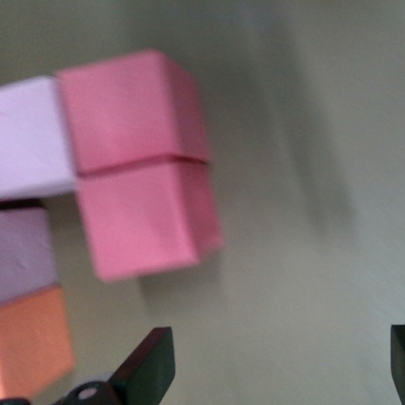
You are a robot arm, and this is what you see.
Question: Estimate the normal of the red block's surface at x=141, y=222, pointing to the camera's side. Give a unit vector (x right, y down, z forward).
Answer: x=-0.31, y=0.04, z=-0.95

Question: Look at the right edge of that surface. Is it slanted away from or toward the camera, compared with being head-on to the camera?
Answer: Toward

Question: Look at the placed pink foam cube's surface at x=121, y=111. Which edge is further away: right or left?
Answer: The left edge

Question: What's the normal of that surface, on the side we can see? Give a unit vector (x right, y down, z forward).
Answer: x=-0.31, y=0.06, z=-0.95

